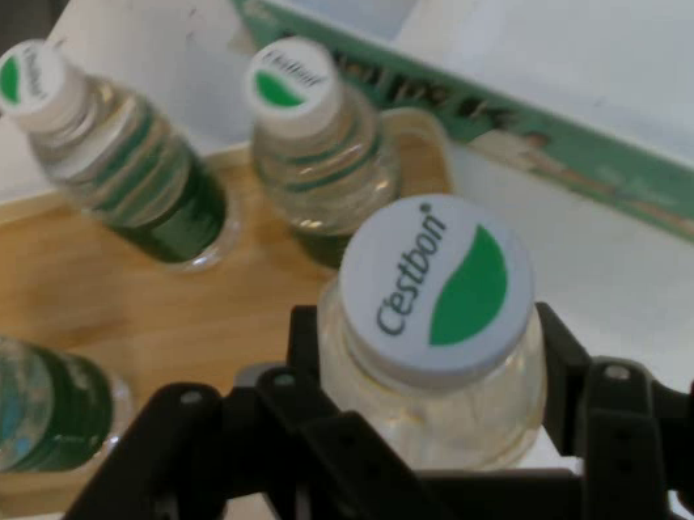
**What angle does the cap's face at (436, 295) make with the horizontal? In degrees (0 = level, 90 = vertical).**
15 degrees.

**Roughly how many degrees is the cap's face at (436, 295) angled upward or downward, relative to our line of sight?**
24 degrees up.

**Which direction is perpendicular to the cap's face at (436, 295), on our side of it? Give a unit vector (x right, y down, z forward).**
(-0.02, -0.45, -0.89)

